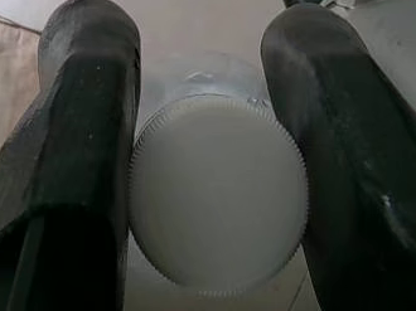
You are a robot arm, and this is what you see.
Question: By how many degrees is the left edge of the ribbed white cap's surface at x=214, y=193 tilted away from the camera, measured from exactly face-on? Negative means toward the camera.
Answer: -3

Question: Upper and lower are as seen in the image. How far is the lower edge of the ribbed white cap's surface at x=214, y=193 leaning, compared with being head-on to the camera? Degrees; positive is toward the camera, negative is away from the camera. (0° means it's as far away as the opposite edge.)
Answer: -11

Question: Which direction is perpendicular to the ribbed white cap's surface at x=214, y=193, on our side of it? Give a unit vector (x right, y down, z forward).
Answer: x=0.05, y=0.13, z=-0.99

